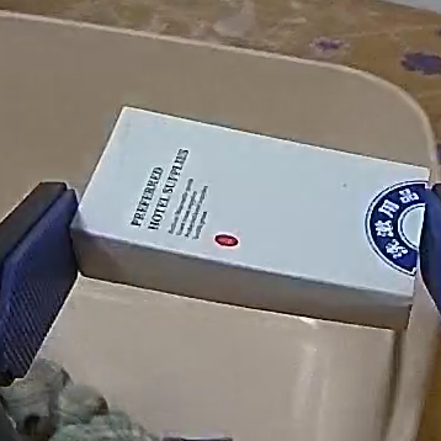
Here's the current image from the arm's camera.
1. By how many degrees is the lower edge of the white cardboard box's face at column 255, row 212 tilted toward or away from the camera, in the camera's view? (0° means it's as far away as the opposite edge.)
35 deg toward
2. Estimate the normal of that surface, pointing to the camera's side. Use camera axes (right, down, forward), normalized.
x=0.03, y=-0.56, z=-0.83
